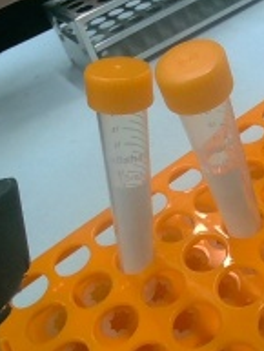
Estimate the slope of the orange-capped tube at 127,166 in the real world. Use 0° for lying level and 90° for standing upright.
72 deg

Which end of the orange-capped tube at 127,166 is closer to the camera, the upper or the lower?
the upper end

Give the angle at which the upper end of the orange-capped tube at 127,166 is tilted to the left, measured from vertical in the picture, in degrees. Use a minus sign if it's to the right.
4

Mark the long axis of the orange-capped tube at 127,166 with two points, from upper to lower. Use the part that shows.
119,57 and 136,272

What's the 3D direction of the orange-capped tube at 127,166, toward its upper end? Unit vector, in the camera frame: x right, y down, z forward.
[-0.05, -0.80, -0.60]

